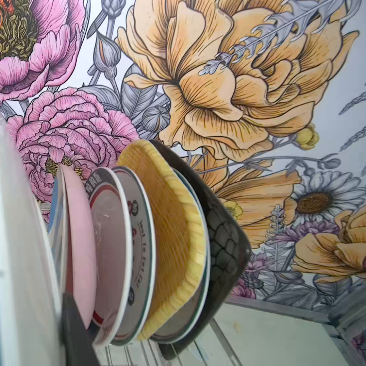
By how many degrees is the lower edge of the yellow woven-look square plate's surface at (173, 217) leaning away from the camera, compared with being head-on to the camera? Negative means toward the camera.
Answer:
-3
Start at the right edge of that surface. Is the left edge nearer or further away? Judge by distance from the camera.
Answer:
Further away.
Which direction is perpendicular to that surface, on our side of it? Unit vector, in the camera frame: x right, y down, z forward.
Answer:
x=-0.81, y=-0.07, z=-0.58
